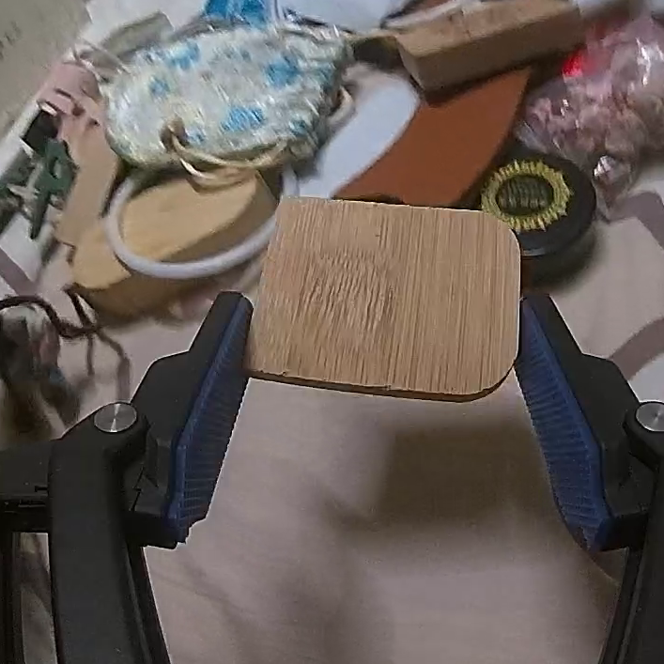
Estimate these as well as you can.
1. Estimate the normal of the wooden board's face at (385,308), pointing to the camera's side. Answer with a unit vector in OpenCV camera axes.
[-0.16, -0.30, -0.94]
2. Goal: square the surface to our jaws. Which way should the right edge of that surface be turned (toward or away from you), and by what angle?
turn it 5° away from me
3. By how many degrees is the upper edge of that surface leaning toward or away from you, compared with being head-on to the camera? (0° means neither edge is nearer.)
20° away
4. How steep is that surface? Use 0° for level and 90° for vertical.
15°
